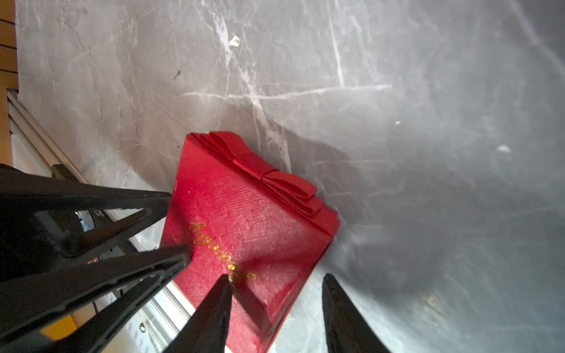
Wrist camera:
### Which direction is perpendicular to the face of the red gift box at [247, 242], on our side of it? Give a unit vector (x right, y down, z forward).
[-0.44, 0.13, -0.89]

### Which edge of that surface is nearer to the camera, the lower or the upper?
the upper edge

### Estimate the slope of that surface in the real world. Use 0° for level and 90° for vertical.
2 deg

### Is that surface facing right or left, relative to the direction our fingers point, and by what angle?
29 deg left

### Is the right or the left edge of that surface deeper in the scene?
the left edge

